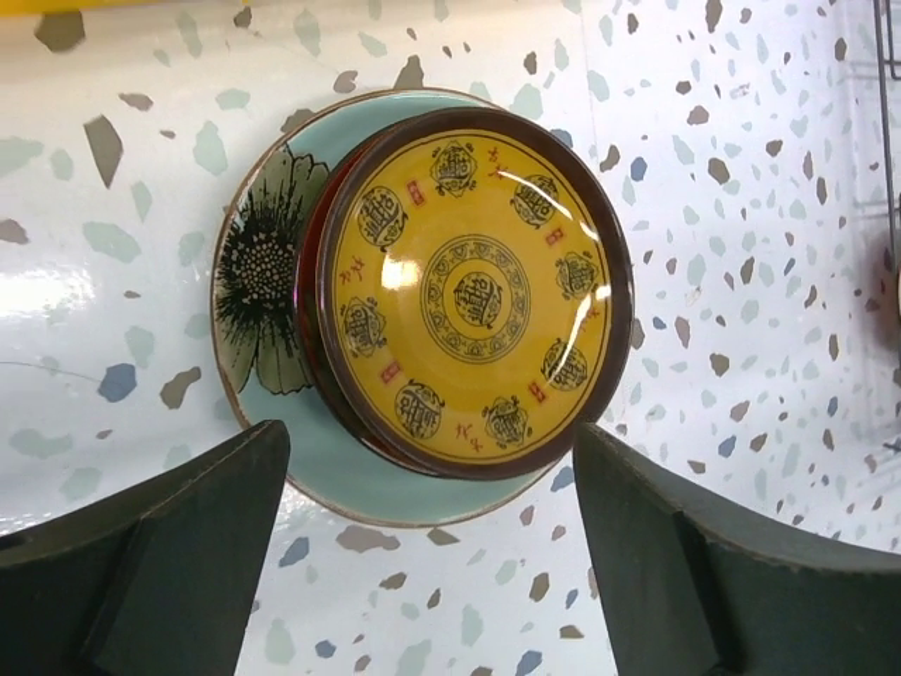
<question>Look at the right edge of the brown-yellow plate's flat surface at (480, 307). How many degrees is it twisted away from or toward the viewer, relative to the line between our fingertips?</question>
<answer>away by 28 degrees</answer>
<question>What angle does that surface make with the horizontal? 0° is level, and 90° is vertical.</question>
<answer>4 degrees</answer>
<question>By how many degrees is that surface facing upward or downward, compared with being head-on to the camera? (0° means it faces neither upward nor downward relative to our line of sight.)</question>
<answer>up by 4 degrees</answer>
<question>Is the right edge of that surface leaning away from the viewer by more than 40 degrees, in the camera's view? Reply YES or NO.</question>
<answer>NO</answer>
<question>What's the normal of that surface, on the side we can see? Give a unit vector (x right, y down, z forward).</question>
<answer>(0.47, -0.02, -0.88)</answer>
